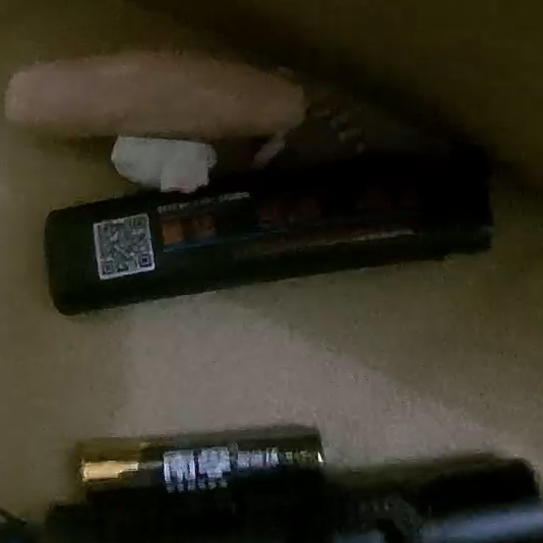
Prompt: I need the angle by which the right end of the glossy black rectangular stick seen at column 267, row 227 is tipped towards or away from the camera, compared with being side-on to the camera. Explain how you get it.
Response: Ends: right column 492, row 192; left column 44, row 275
Axis, left to right (right, down, forward): (0.98, -0.18, 0.04)
Result: 3 degrees away from the camera

